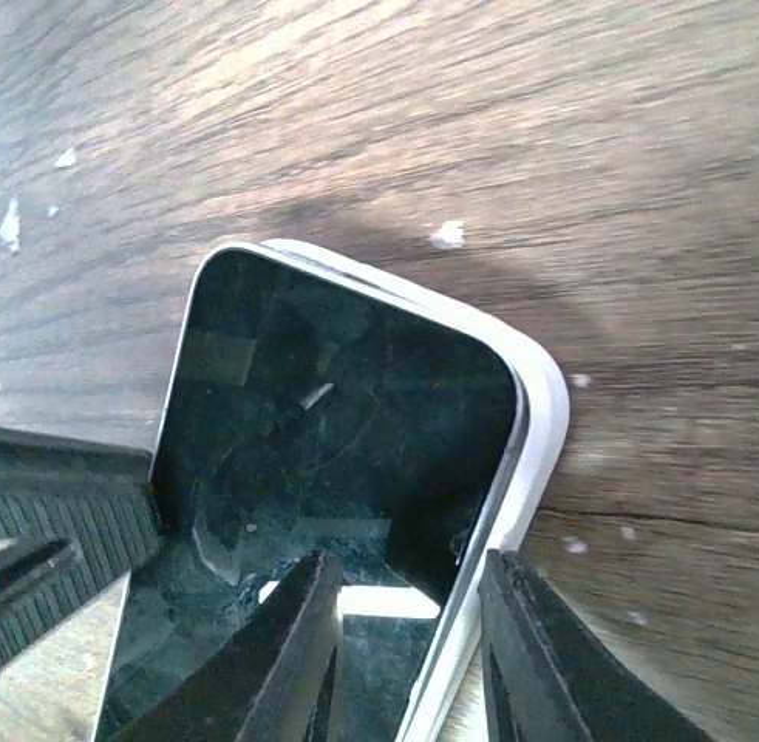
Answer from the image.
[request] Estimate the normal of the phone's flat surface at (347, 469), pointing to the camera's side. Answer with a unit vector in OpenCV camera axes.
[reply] x=-0.51, y=0.08, z=-0.86
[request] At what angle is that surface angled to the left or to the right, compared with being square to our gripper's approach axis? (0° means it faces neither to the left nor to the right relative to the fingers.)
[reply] 29° to the left
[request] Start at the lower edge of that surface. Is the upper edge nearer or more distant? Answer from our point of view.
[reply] Nearer
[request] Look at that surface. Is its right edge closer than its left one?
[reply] Yes
